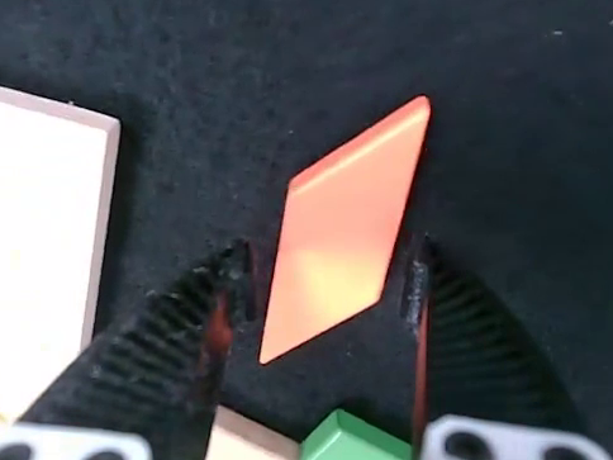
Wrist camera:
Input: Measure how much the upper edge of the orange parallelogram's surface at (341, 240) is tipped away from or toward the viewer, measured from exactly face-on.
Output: 31 deg toward.
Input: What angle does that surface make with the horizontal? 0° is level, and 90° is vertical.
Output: 2 deg.
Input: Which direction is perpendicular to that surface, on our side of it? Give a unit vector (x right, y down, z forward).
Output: x=-0.02, y=0.51, z=-0.86
